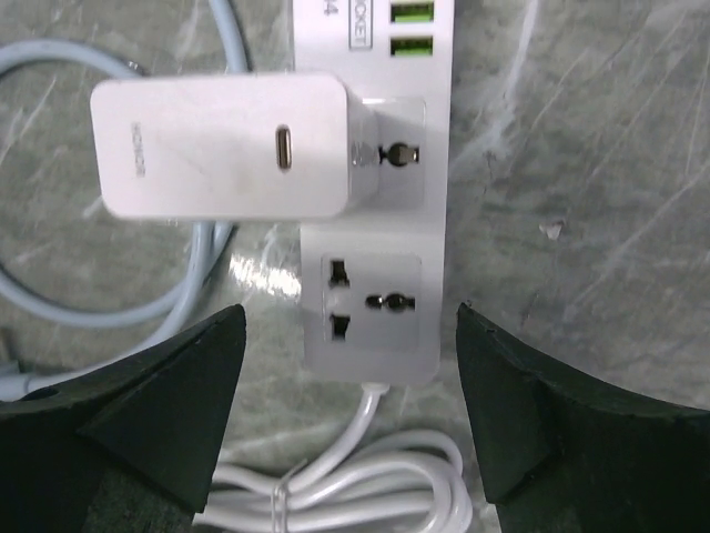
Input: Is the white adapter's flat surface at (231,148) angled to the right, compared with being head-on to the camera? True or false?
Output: false
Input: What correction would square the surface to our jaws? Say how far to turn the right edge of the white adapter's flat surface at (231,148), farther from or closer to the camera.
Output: turn it farther from the camera by 7°
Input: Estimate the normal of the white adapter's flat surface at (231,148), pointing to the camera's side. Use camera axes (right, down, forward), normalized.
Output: (-0.15, 0.23, -0.96)
